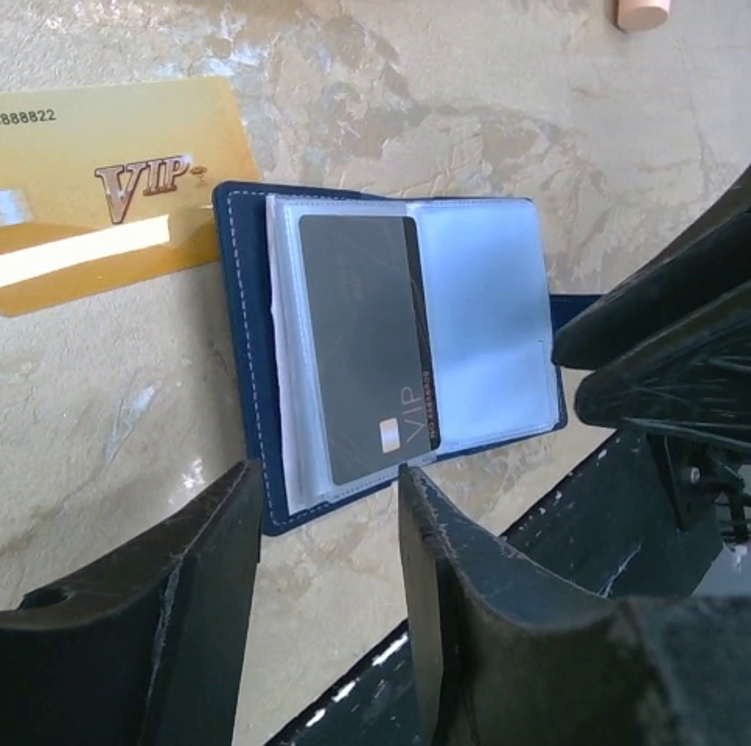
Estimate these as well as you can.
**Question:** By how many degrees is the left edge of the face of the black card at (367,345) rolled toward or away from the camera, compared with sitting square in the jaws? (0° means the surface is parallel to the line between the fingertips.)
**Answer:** Toward the camera by 41°.

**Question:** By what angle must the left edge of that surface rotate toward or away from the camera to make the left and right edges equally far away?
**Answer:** Turn it away from the camera by 43°.

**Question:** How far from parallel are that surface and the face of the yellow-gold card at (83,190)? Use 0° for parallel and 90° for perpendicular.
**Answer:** 5°.

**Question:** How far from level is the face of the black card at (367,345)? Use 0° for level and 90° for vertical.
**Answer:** 5°.

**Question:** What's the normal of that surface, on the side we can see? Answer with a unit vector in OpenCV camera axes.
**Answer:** (0.69, -0.02, -0.72)

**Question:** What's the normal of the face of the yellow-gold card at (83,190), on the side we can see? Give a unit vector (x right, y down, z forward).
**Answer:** (0.63, -0.01, -0.78)

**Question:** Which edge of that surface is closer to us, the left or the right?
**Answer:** The left edge.

